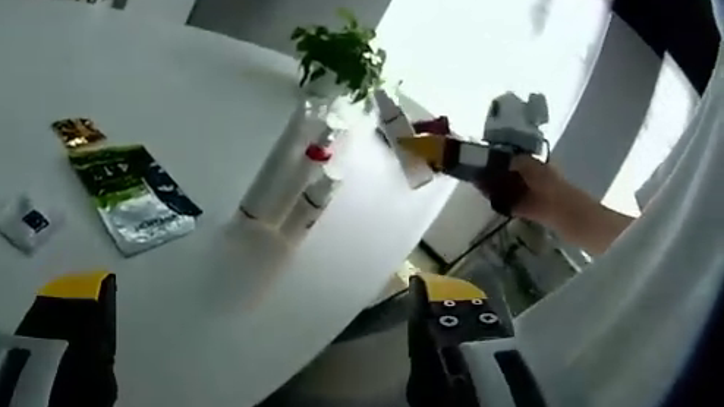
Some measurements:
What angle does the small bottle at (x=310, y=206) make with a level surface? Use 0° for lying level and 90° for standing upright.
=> 86°.
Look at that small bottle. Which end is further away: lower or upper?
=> Lower.
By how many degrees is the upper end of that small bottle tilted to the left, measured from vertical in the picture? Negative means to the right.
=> -36
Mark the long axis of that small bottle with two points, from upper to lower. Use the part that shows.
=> (x=333, y=174) and (x=286, y=238)
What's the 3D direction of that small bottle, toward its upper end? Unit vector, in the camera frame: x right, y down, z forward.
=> x=0.58, y=-0.74, z=-0.34
